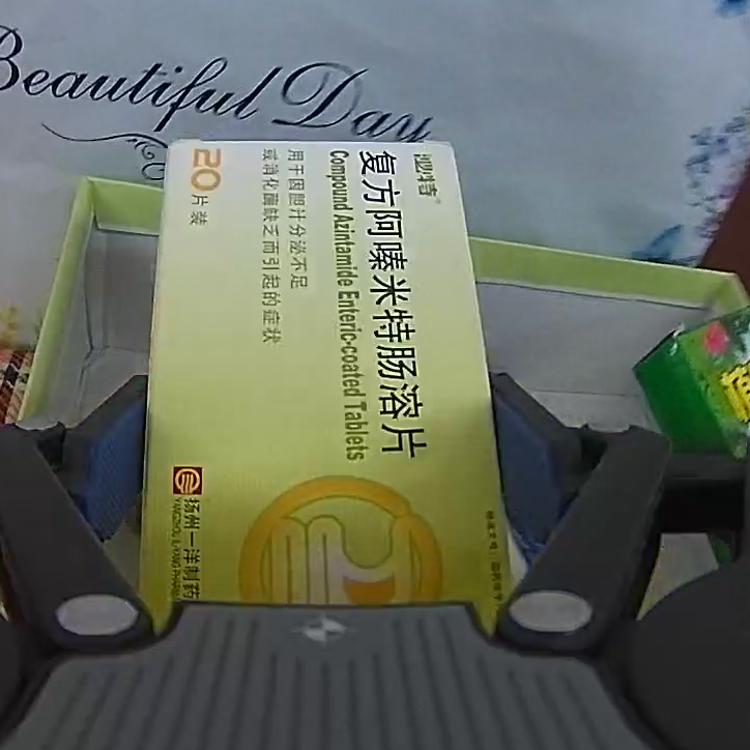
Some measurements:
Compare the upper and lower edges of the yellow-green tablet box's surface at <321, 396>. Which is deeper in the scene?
Upper.
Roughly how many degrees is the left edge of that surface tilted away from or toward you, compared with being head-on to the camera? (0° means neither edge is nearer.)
Toward by 3 degrees.
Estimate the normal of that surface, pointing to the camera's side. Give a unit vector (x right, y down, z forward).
(0.12, -0.31, -0.94)
